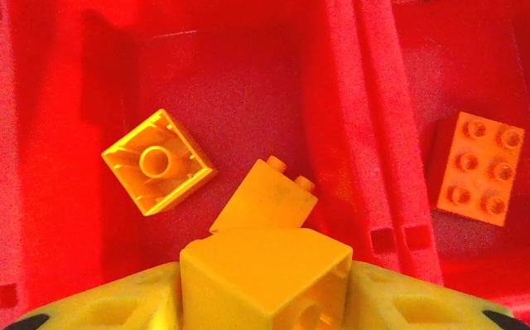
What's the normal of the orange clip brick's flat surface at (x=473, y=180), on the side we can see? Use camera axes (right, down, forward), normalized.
x=-0.08, y=-0.09, z=-0.99
